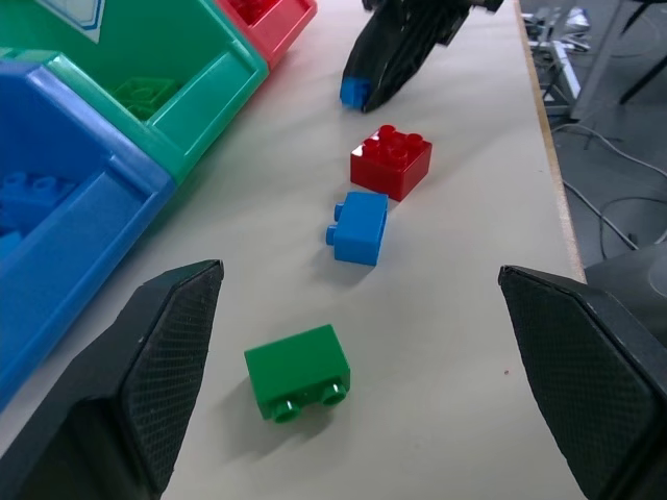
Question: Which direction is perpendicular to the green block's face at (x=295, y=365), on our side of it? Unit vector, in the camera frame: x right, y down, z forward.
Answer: [-0.08, -0.67, -0.74]

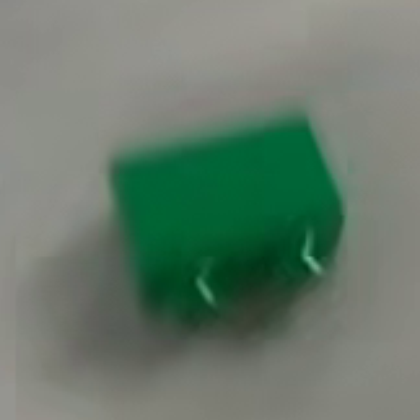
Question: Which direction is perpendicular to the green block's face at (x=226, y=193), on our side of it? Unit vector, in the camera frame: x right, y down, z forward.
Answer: [-0.08, -0.45, -0.89]

